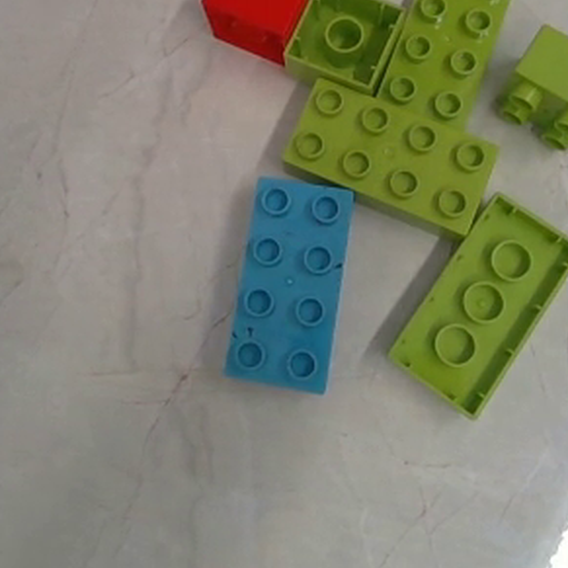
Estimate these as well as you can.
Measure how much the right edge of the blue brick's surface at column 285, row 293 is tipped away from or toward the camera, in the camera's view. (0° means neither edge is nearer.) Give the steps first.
Normal (right, down, forward): (-0.04, -0.06, -1.00)
Result: toward by 2 deg
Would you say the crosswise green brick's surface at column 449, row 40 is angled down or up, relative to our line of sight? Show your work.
Normal (right, down, forward): (-0.04, -0.09, -1.00)
Result: up
